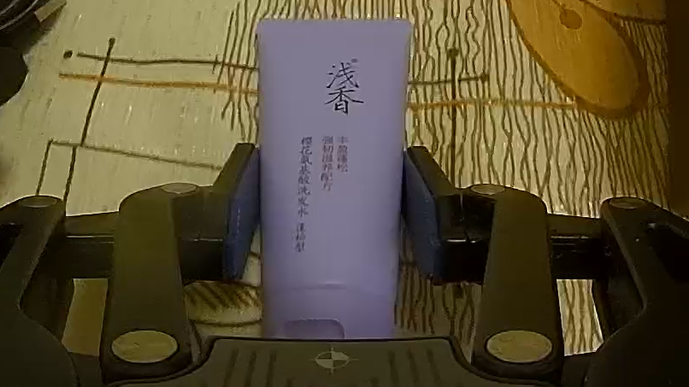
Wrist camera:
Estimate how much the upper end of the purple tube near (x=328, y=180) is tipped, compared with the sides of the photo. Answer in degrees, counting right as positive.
-3
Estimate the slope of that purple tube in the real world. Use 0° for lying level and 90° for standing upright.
8 deg
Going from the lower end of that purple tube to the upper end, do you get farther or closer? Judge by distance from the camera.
Farther
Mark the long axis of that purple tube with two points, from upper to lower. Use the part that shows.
(x=321, y=19) and (x=336, y=339)
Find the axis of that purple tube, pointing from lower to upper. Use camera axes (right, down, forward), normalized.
x=-0.05, y=-0.98, z=0.20
